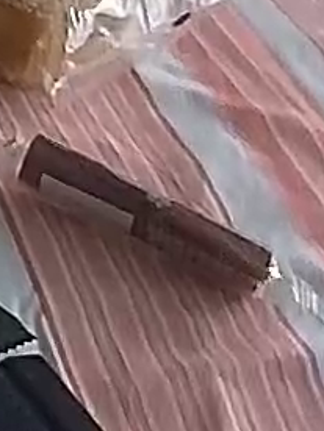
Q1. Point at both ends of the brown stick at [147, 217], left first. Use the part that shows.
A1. [21, 156] and [270, 279]

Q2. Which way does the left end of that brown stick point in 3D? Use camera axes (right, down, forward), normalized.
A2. x=-0.90, y=-0.42, z=0.05

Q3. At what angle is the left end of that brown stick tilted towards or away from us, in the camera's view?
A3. 4 degrees away

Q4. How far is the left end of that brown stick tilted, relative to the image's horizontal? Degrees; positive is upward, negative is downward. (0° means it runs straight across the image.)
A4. 26

